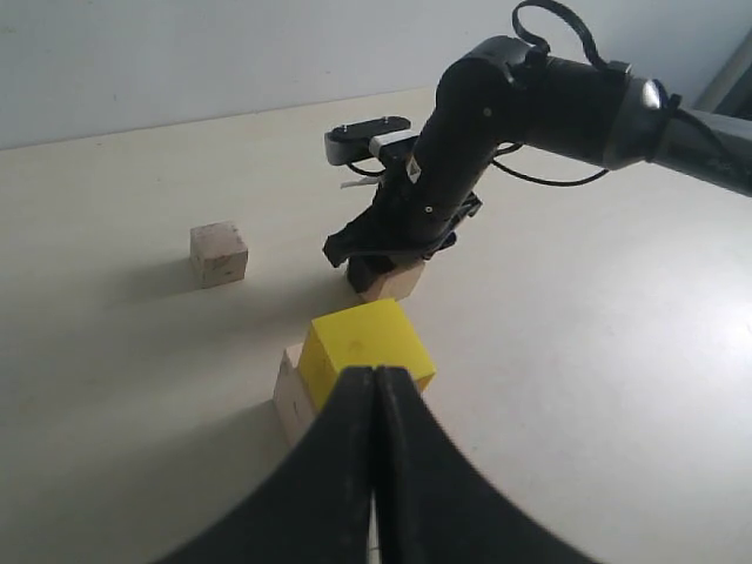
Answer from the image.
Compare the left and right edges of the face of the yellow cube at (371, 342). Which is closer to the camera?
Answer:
left
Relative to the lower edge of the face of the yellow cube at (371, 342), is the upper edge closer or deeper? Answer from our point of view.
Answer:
deeper
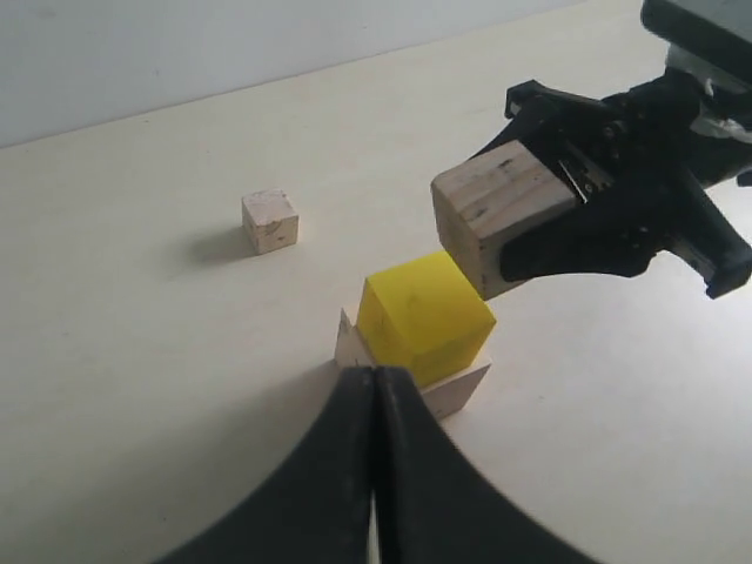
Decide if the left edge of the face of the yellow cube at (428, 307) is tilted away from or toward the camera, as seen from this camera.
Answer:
toward
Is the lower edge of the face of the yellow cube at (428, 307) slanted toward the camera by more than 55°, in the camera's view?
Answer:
no
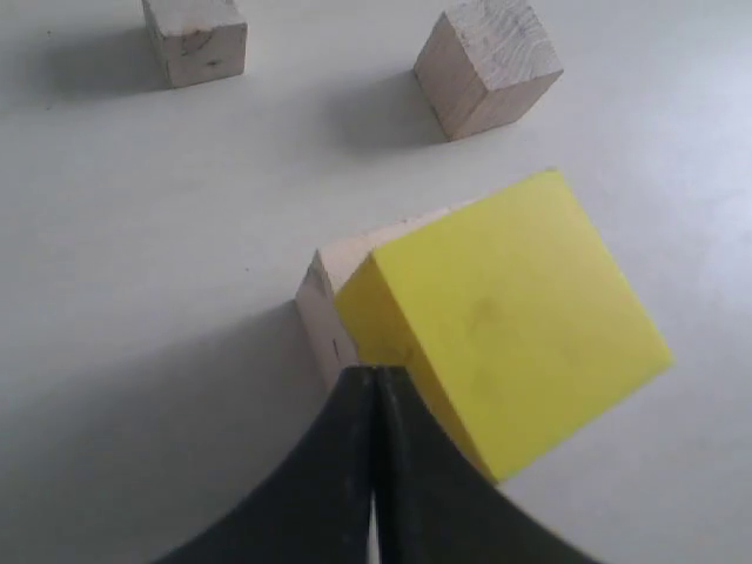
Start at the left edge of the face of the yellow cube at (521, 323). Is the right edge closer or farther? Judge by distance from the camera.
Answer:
farther
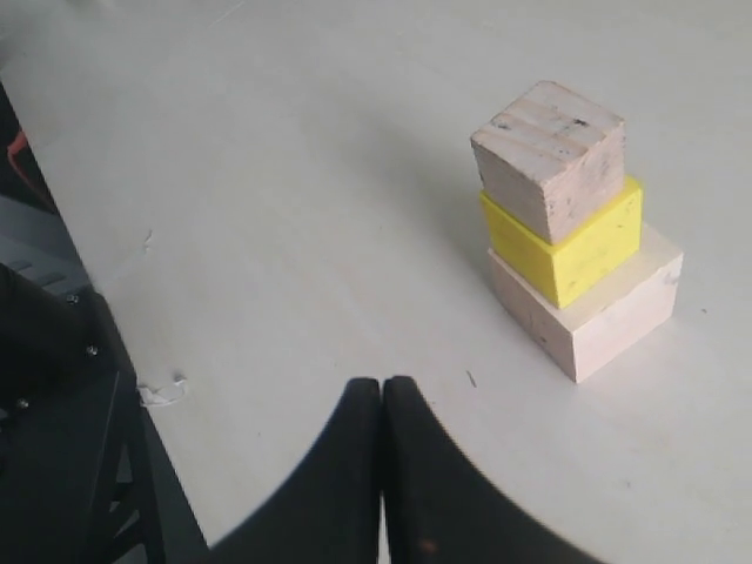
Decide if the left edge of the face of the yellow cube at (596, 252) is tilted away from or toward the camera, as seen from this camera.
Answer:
toward
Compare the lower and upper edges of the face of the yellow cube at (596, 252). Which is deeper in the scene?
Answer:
lower
